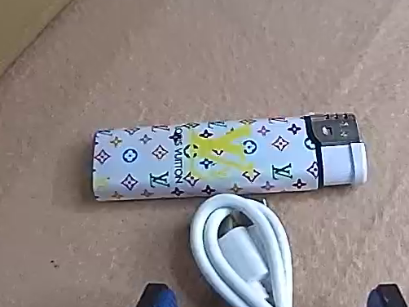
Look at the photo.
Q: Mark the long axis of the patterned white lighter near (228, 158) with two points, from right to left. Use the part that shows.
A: (366, 148) and (90, 170)
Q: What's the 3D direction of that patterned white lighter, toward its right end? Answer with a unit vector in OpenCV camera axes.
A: (0.99, -0.08, -0.08)
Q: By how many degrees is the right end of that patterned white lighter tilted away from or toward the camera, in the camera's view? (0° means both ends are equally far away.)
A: 2 degrees toward
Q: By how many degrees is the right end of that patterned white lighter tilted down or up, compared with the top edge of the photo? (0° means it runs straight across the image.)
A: 5 degrees up
